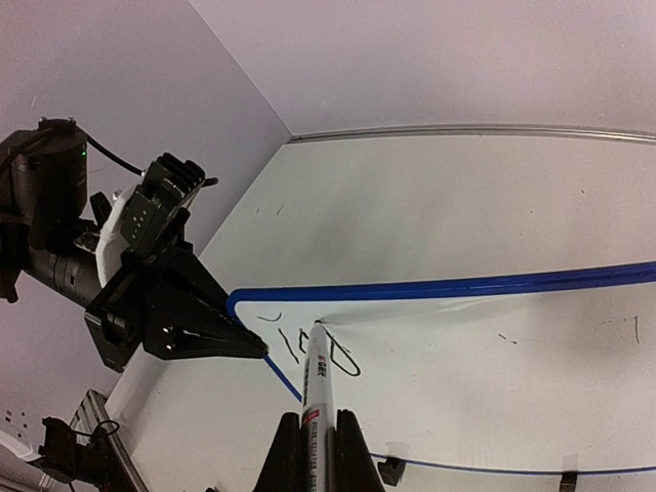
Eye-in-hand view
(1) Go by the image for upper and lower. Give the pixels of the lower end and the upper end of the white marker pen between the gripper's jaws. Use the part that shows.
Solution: [321, 491] and [316, 322]
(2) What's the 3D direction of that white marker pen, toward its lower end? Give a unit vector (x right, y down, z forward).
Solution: [0.04, 0.17, -0.98]
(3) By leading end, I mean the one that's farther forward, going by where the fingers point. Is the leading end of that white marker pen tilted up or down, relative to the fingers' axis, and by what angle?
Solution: Down by 16°.
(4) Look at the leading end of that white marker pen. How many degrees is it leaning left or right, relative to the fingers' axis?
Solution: Left by 1°.
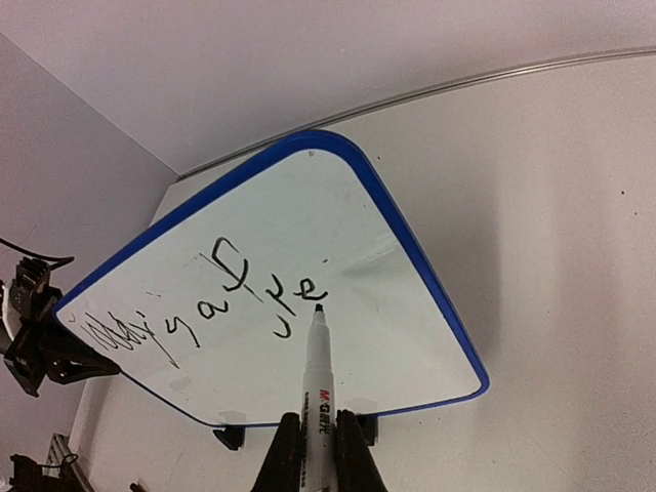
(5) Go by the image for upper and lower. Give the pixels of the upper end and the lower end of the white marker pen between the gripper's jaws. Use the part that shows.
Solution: [319, 304] and [318, 491]
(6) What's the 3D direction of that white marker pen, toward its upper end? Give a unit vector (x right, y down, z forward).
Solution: [-0.02, -0.35, 0.94]
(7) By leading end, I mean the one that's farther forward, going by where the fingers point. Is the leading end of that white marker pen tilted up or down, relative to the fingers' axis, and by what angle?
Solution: Down by 5°.
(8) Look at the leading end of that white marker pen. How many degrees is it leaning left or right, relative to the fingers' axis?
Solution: 0°.
